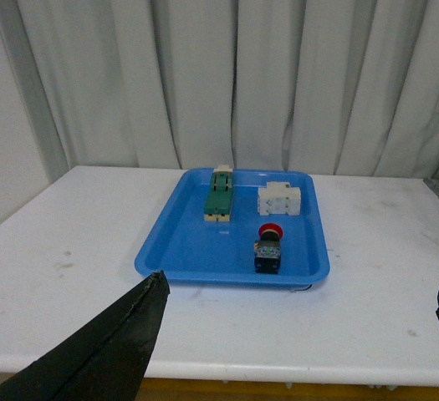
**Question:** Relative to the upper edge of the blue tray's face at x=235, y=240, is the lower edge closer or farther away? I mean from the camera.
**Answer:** Closer.

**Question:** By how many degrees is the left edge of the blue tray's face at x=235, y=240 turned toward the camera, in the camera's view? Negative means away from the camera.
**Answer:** -2

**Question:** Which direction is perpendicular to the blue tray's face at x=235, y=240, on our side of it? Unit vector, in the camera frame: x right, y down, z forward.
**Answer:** (-0.04, -0.85, -0.52)

